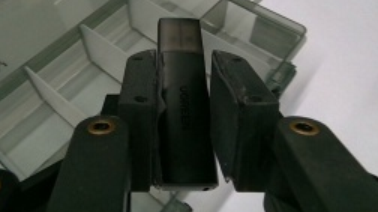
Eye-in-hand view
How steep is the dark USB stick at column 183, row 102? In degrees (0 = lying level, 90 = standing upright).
2°
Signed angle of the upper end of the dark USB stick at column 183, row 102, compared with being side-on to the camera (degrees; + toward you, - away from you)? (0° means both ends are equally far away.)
-32
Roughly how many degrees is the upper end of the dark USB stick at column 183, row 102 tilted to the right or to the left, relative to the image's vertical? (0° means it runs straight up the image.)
3° left
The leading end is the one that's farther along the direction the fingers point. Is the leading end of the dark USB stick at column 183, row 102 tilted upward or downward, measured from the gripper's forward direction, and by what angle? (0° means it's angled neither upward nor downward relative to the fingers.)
38° up
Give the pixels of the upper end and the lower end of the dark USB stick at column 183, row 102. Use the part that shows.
column 178, row 17 and column 187, row 190
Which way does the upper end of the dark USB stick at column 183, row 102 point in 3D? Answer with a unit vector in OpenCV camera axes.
[-0.05, -0.87, 0.49]
